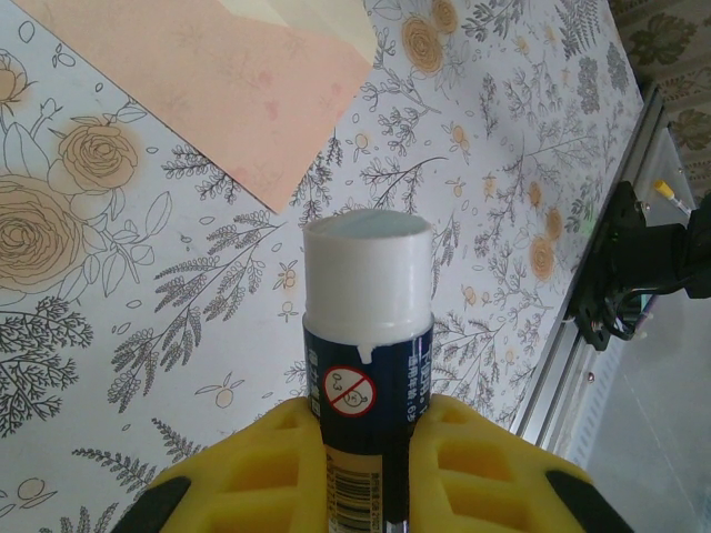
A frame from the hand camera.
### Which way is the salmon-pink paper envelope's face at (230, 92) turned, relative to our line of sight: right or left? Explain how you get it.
Normal (right, down, forward): x=0.61, y=-0.05, z=-0.79
Result: Right

